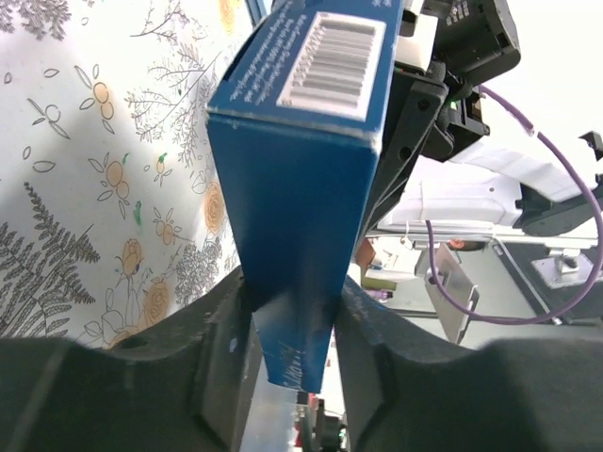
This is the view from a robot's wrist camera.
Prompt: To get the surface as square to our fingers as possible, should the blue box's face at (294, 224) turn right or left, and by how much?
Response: turn it 9° right

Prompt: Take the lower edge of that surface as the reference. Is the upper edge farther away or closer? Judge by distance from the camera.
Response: closer

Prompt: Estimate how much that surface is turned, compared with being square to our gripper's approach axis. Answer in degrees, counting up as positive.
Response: -4

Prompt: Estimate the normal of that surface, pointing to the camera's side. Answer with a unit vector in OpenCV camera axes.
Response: [-0.15, 0.79, -0.59]

